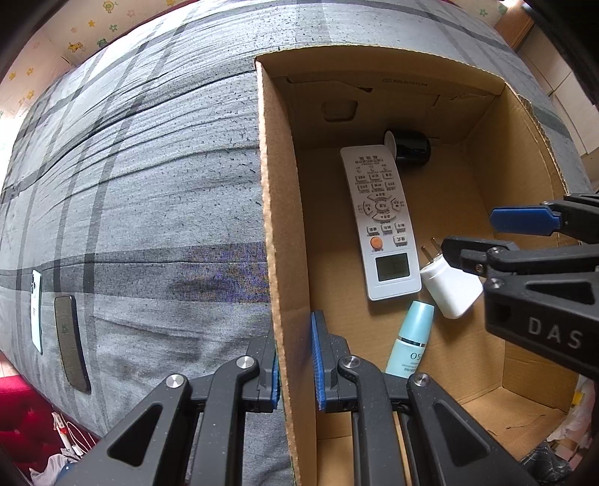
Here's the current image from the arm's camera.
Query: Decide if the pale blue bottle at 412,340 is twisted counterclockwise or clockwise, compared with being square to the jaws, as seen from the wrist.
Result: clockwise
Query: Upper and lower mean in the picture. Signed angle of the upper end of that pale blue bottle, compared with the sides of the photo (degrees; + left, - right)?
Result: -19
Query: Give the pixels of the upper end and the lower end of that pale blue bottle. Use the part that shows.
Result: 424,302 and 398,377
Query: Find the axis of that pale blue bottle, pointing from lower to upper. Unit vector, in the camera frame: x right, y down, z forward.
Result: [0.33, -0.92, 0.21]
